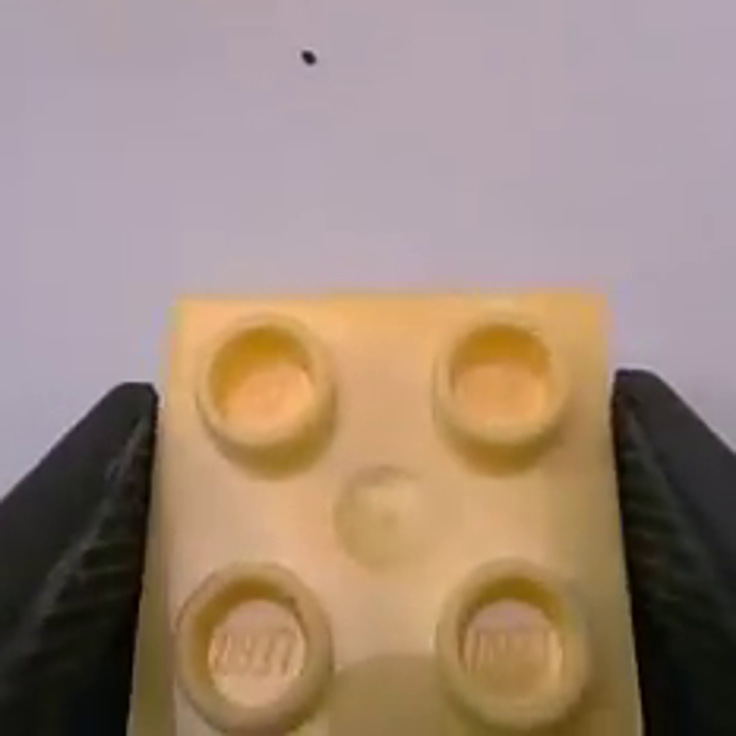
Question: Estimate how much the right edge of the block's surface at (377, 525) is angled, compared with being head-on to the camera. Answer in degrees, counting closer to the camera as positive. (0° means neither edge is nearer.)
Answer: 0

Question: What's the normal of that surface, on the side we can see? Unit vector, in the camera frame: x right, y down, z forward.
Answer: (0.00, -0.25, -0.97)

